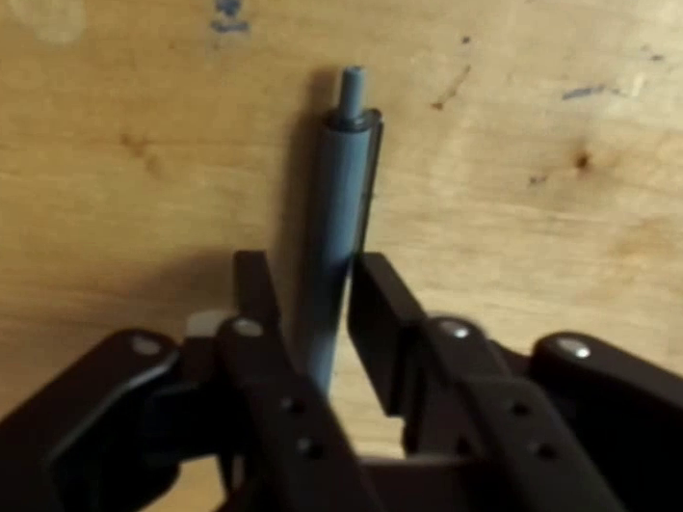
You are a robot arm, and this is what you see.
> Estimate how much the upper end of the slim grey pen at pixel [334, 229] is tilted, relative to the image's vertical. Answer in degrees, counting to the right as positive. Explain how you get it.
Ends: upper [362, 67]; lower [306, 388]
Result: 10
